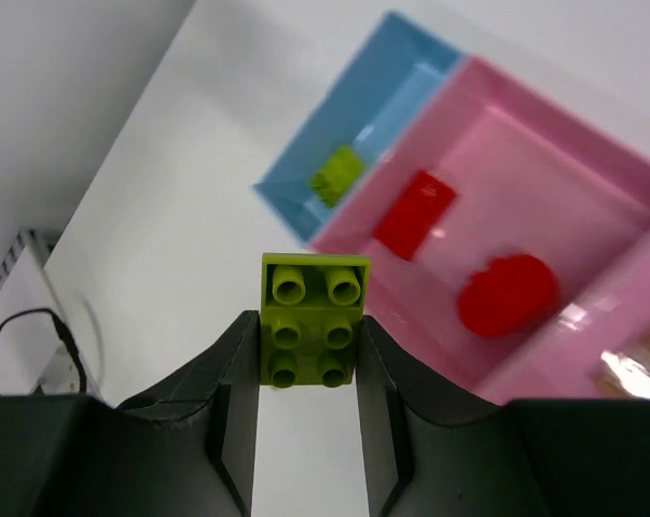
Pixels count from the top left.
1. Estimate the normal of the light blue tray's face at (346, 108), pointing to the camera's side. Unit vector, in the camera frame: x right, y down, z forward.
(0.59, 0.66, -0.46)
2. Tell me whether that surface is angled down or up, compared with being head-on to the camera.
Down
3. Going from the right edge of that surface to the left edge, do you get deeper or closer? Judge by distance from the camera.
Closer
